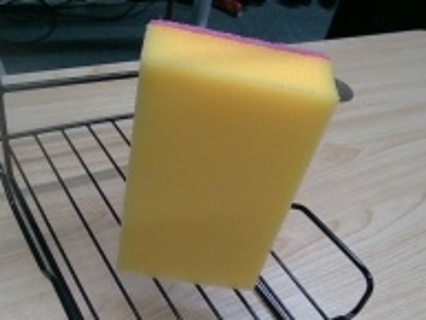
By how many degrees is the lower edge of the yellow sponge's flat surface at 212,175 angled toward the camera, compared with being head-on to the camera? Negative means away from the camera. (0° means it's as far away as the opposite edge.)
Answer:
-37
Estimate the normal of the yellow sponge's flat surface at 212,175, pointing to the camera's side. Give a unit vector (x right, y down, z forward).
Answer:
(0.04, 0.57, -0.82)
